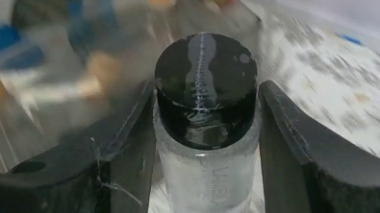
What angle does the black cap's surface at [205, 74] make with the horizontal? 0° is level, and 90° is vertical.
3 deg
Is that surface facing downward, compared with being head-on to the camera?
no
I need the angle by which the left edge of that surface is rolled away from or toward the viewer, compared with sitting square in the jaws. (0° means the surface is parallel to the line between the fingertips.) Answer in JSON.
{"direction": "away", "degrees": 1}
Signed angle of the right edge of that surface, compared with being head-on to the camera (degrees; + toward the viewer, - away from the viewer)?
2
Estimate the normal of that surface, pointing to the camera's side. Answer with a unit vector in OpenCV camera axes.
x=-0.06, y=-0.53, z=-0.85
